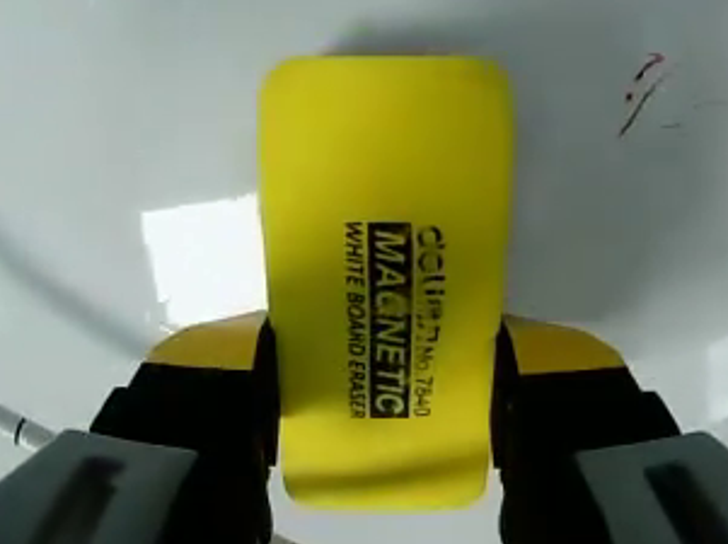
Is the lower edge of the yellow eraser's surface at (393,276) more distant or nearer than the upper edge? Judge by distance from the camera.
more distant
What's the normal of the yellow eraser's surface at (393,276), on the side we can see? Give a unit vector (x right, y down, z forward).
[-0.03, 0.30, -0.95]
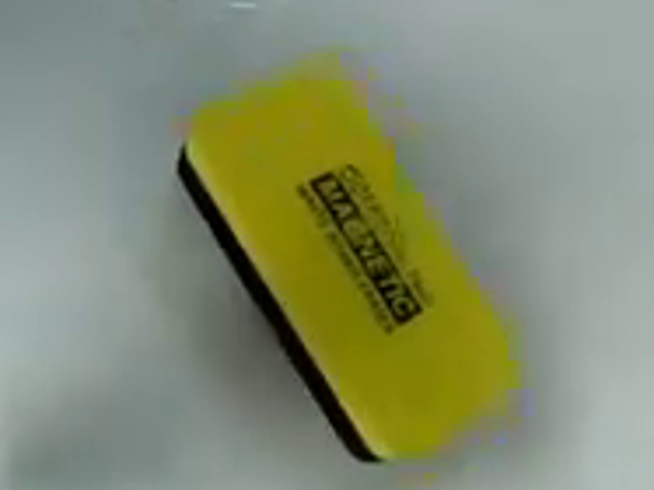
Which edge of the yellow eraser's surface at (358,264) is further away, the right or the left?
the right edge
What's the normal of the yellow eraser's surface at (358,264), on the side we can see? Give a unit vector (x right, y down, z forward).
[0.28, -0.30, -0.91]
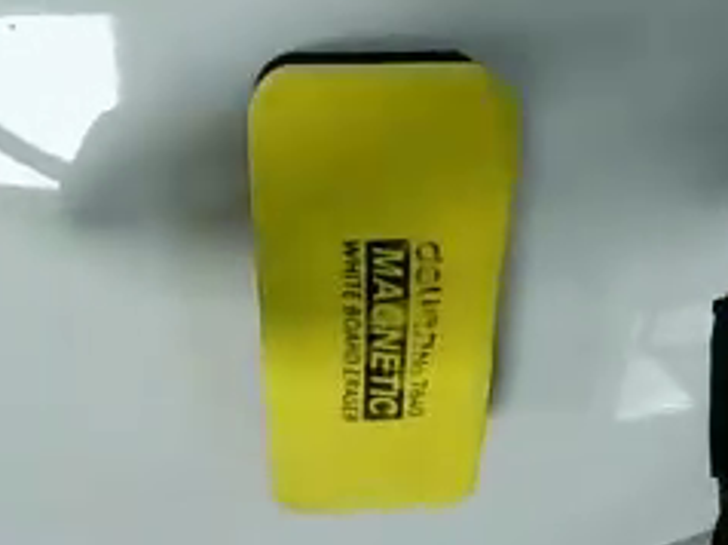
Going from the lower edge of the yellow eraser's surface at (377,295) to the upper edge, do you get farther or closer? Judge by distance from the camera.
closer
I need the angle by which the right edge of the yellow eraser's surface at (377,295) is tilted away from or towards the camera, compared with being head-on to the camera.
6 degrees away from the camera
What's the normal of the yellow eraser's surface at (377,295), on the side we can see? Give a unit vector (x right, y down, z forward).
[0.07, 0.44, -0.89]
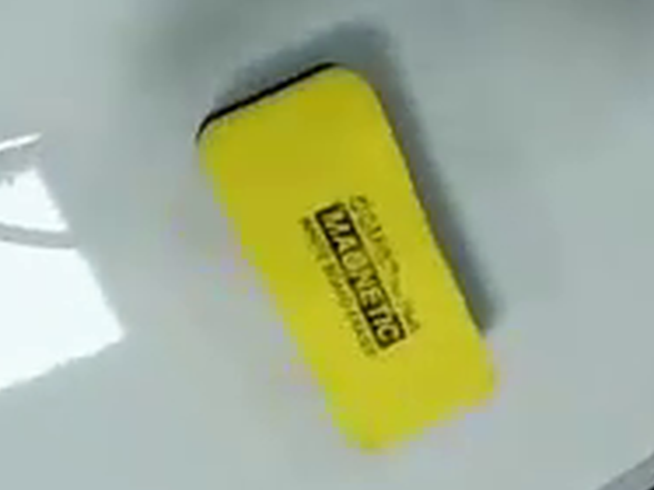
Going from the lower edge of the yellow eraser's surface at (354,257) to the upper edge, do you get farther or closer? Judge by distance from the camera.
closer
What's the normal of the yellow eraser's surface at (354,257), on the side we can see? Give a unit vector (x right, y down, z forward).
[0.15, 0.29, -0.95]
